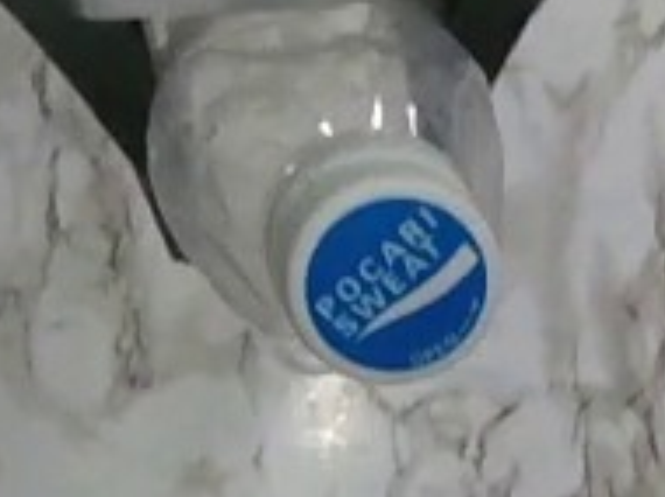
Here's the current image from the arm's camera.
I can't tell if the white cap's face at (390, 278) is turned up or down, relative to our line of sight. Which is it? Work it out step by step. Normal (right, down, forward): x=0.10, y=0.28, z=-0.96
Result: Down
